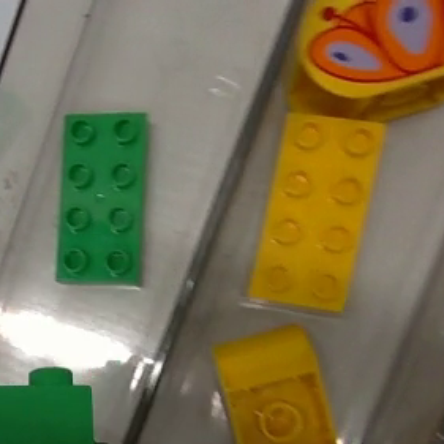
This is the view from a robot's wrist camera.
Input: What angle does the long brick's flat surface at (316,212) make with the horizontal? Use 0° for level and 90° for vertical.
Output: 1 degree
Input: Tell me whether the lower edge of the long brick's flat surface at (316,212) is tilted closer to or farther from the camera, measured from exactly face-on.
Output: closer
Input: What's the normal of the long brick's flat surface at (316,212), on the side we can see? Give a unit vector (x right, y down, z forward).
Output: [0.06, -0.22, -0.97]
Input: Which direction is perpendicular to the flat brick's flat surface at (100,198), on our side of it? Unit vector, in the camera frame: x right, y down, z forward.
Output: [0.03, -0.21, -0.98]
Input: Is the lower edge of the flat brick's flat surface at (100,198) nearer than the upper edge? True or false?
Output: true
